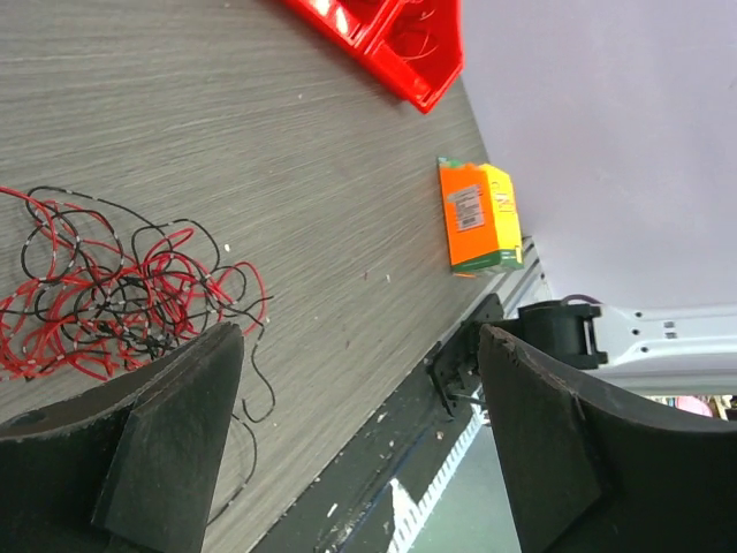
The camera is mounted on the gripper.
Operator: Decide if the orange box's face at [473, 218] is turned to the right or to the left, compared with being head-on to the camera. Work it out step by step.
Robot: Normal (right, down, forward): [-0.66, -0.03, -0.75]
Result: Left
